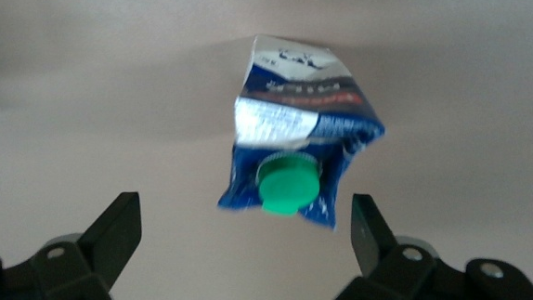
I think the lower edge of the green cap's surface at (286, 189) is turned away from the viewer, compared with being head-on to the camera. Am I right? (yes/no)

Yes

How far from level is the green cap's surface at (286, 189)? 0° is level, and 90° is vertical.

13°

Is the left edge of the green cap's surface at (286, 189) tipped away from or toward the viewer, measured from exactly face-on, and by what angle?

0°

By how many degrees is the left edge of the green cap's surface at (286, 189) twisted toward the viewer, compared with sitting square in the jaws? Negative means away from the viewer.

-2

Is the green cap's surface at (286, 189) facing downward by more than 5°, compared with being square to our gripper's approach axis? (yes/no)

Yes

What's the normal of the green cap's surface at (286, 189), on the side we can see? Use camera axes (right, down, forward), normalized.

(-0.04, 0.61, -0.79)

